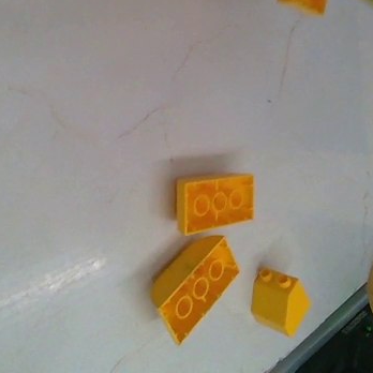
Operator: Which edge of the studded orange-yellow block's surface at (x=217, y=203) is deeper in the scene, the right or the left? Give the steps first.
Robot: Normal (right, down, forward): (0.65, 0.13, -0.75)
Result: right
